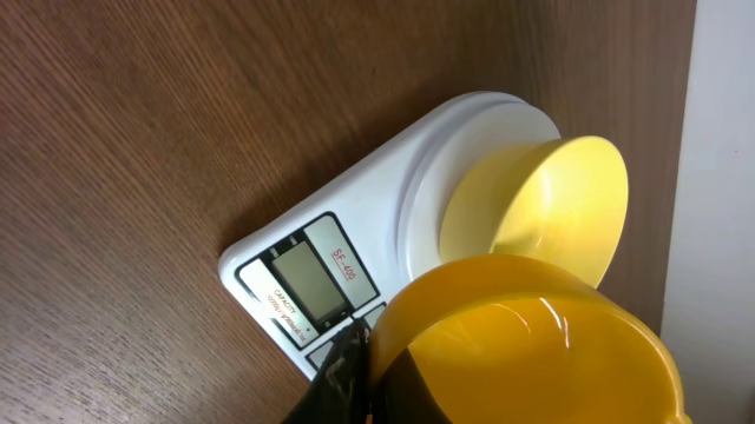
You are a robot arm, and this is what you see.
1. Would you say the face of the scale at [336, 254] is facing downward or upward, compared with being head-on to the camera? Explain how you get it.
Normal (right, down, forward): [0.45, 0.37, -0.81]
Result: downward
